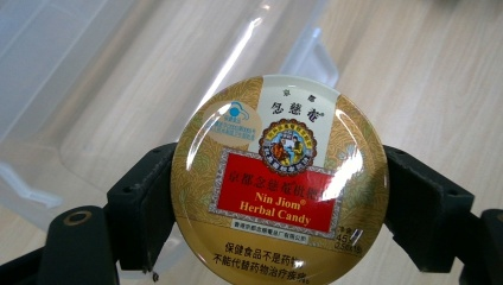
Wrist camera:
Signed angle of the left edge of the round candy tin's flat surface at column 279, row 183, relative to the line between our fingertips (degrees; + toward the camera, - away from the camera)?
0
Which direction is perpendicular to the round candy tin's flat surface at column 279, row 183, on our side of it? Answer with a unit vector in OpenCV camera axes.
(-0.01, -0.05, -1.00)
